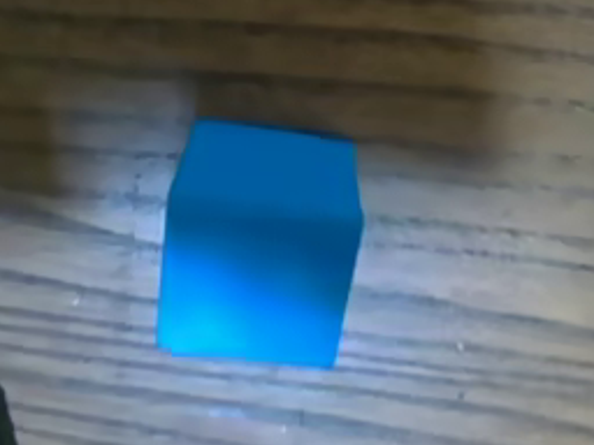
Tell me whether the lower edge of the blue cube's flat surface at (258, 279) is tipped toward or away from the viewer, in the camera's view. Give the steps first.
Normal (right, down, forward): (0.02, 0.37, -0.93)
Result: Away
